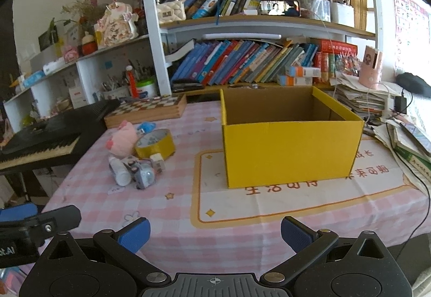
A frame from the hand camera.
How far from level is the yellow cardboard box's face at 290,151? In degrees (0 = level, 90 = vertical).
89 degrees
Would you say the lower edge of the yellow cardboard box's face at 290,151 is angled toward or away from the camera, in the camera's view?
Away
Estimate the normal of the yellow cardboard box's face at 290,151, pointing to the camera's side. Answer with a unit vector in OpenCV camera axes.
(0.00, 0.53, -0.85)
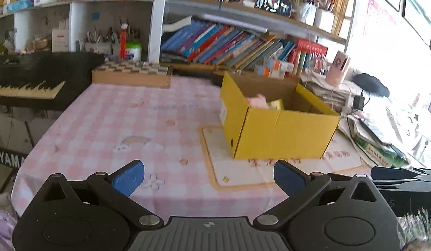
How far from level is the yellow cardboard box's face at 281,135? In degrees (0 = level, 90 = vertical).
89 degrees
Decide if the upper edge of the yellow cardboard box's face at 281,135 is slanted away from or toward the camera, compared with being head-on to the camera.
Toward
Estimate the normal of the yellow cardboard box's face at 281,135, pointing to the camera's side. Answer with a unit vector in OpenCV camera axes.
(0.15, 0.54, -0.82)
